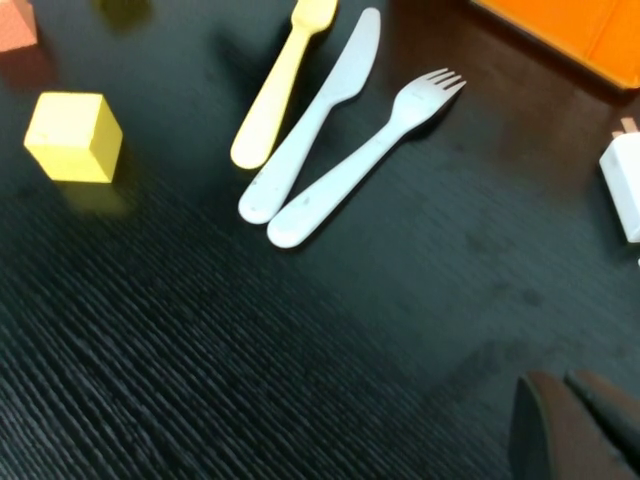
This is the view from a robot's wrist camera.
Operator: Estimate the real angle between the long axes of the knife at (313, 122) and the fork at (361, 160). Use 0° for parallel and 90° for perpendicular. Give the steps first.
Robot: Ends: lower (247, 221); upper (384, 15)
Axis, upper to lower (right, down, forward): (-0.47, 0.79, -0.40)
Other ends: right (455, 70); left (274, 244)
Other axis, left to right: (0.67, -0.67, 0.31)
Result: 14°
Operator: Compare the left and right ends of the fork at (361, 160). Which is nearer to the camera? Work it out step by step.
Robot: Ends: right (455, 70); left (274, 244)
Axis, left to right (right, down, forward): (0.67, -0.67, 0.31)
Result: the left end
